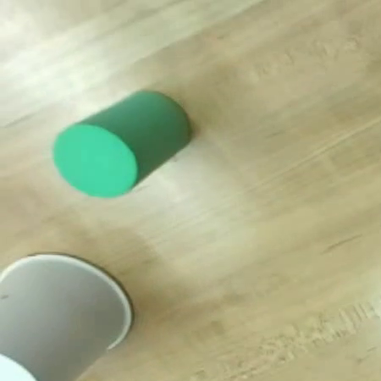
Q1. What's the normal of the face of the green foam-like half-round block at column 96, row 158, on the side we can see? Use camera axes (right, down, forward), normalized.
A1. [-0.37, 0.12, -0.92]

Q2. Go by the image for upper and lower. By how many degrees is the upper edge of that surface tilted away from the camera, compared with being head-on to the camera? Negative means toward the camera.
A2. -5

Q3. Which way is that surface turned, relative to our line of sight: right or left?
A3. left

